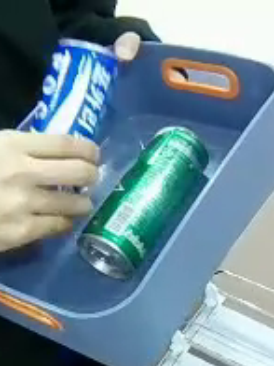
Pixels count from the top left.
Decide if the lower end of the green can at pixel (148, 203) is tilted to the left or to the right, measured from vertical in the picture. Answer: left
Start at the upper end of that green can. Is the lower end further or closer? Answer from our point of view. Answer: closer
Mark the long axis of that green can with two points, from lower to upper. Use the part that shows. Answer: (105, 273) and (192, 133)
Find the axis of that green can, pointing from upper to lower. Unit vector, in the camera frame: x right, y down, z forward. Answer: [-0.47, 0.74, -0.48]
